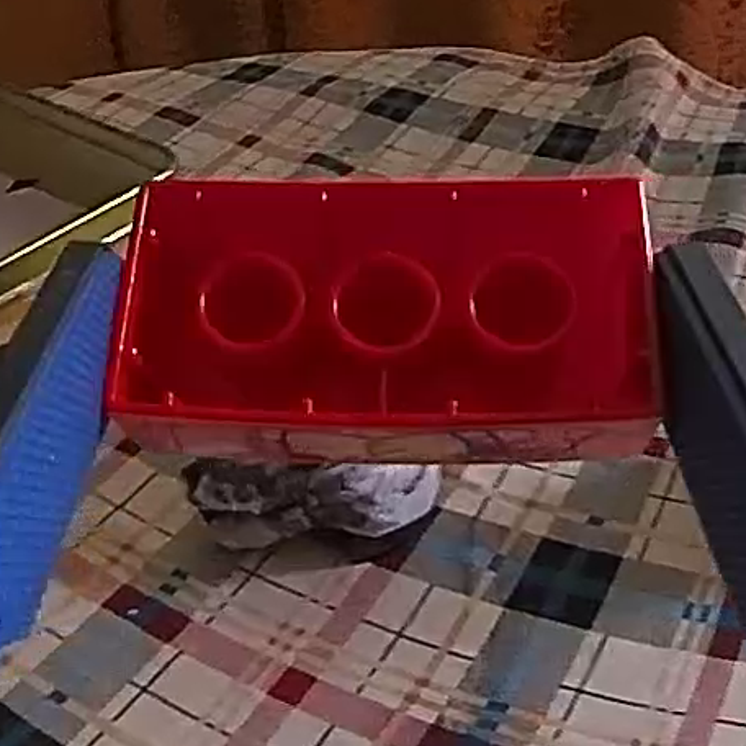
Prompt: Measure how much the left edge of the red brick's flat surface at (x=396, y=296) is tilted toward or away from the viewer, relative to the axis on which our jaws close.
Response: 4 degrees away from the viewer.

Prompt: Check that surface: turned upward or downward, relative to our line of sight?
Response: Upward.

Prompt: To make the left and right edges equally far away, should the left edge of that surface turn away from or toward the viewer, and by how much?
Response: Turn it 3 degrees toward the viewer.

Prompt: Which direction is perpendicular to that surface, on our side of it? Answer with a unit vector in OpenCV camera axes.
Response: (-0.07, -0.25, -0.96)

